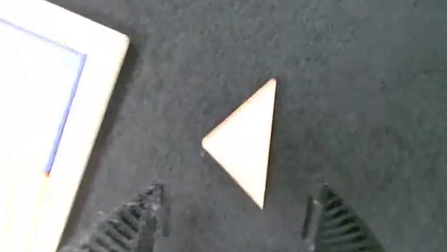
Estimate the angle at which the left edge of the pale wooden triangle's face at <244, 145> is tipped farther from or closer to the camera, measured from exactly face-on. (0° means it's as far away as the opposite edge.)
closer to the camera by 12 degrees
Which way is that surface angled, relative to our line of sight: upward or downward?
downward
